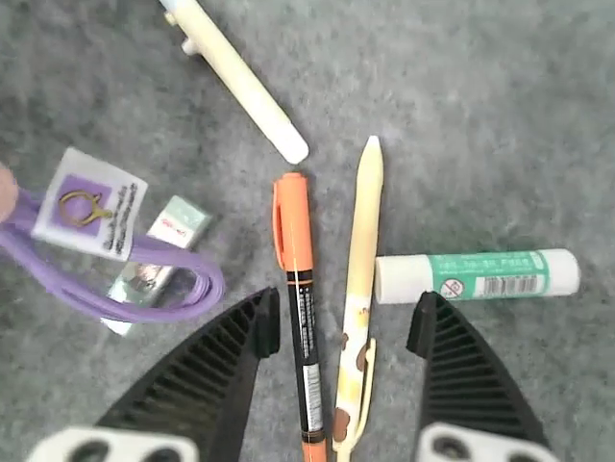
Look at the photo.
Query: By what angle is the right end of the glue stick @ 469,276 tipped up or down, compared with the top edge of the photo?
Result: Up by 2°.
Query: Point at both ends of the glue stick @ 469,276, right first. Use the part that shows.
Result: 580,273 and 374,279
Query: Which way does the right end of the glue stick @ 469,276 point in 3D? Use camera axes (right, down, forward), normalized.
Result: (1.00, -0.03, -0.01)
